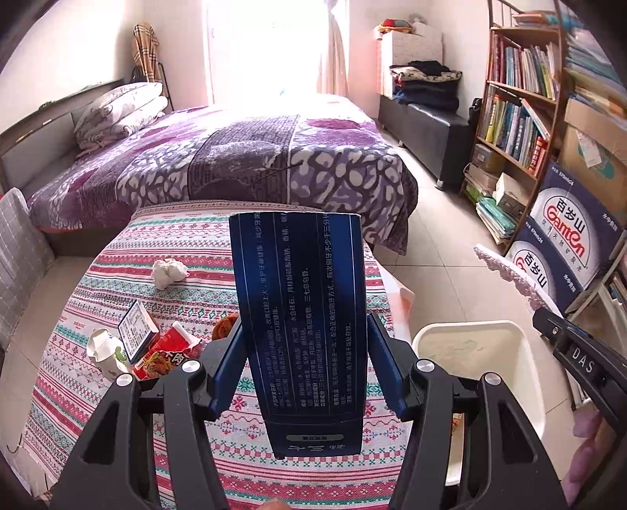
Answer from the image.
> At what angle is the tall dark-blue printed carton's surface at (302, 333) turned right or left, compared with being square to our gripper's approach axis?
Left by 1°
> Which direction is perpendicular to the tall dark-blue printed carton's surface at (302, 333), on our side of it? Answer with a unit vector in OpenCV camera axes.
x=0.01, y=0.07, z=-1.00
